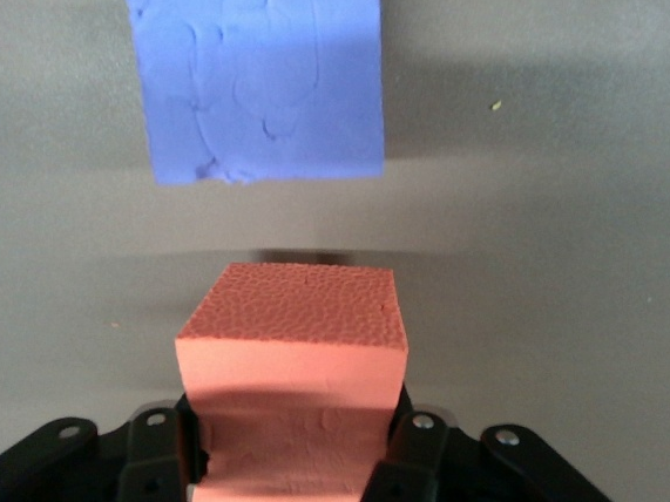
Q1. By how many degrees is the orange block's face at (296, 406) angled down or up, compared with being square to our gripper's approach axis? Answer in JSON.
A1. {"direction": "down", "degrees": 16}

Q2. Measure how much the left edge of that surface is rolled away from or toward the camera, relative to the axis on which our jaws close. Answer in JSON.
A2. {"direction": "away", "degrees": 1}

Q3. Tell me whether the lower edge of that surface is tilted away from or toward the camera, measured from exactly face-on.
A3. Away.

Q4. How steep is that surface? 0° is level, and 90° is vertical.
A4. 4°.

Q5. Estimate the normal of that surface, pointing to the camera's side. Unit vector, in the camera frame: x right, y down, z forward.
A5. (0.00, 0.41, -0.91)

